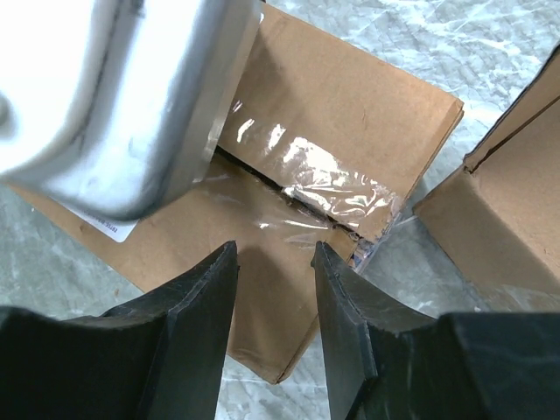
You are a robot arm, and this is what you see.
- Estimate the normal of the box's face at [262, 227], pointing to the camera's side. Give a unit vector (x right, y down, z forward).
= (-0.20, -0.09, -0.98)
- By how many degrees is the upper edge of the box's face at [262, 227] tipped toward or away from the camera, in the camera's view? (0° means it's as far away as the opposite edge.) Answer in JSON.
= {"direction": "away", "degrees": 3}
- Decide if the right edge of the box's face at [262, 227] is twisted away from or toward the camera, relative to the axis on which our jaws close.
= Toward
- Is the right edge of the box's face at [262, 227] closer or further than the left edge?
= Closer
